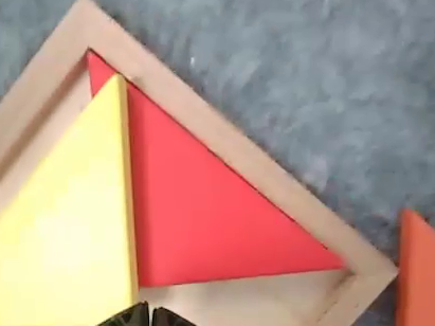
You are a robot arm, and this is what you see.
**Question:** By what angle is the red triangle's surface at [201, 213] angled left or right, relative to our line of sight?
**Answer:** 3 degrees right.

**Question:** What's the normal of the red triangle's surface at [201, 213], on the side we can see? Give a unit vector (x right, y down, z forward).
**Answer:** x=0.09, y=-0.03, z=-1.00

